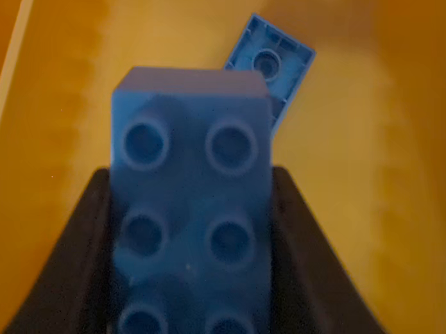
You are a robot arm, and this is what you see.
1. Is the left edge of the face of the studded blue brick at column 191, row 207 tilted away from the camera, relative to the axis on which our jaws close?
yes
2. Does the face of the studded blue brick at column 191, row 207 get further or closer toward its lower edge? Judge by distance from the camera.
further
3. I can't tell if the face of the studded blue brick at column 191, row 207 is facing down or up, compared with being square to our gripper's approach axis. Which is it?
up
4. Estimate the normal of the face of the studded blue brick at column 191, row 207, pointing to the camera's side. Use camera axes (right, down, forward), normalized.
[-0.05, 0.35, -0.94]
